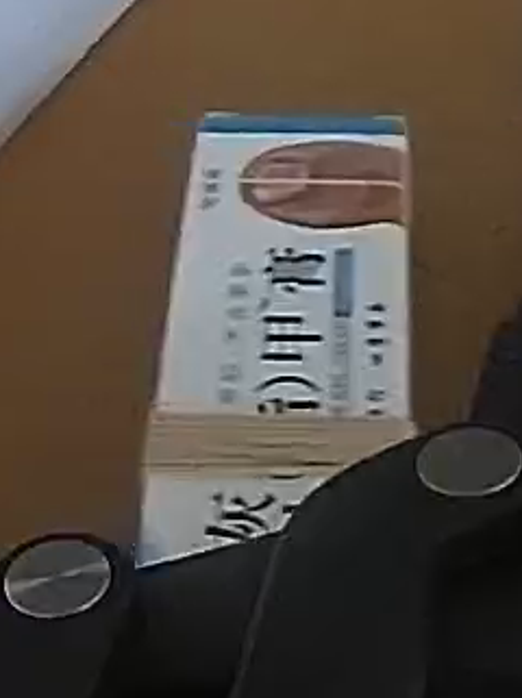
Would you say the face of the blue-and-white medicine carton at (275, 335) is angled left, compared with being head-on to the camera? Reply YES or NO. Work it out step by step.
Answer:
Normal (right, down, forward): x=-0.13, y=-0.55, z=-0.83
Result: YES
